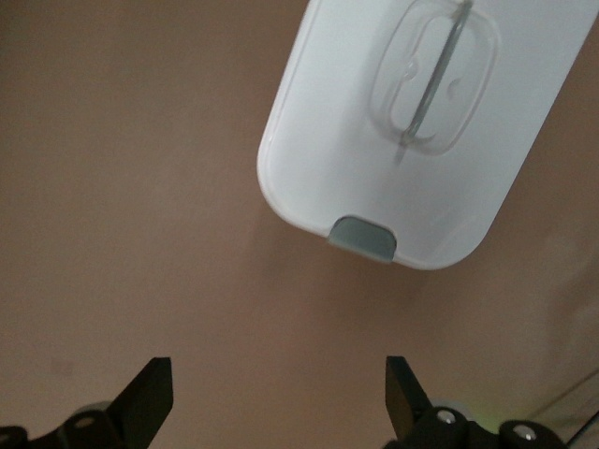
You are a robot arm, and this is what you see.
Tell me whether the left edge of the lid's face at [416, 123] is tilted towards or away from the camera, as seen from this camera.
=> towards
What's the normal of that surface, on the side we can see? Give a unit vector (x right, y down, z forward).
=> [0.10, 0.26, -0.96]
